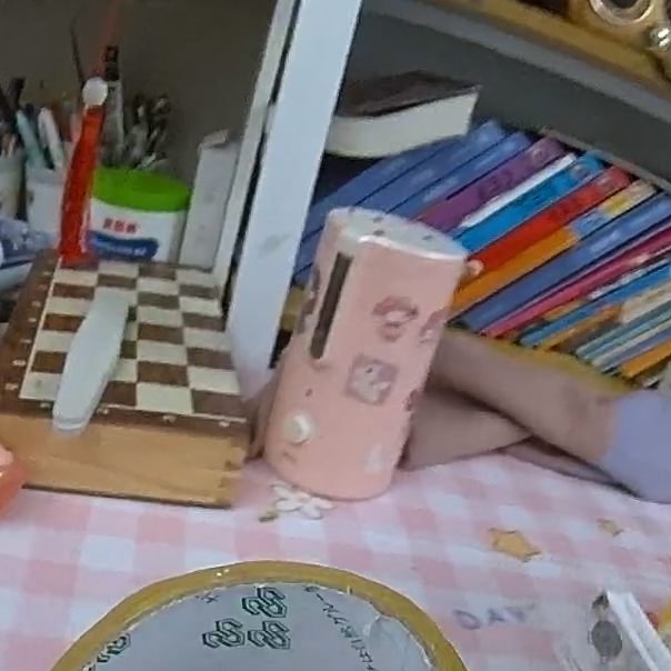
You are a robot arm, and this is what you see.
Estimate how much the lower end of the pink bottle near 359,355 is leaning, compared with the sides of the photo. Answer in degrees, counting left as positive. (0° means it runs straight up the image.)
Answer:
18
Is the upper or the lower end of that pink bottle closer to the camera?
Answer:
The upper end
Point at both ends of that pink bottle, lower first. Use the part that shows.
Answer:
315,493 and 402,218
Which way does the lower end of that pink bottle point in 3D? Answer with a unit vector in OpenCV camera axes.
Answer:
(-0.27, 0.90, 0.33)
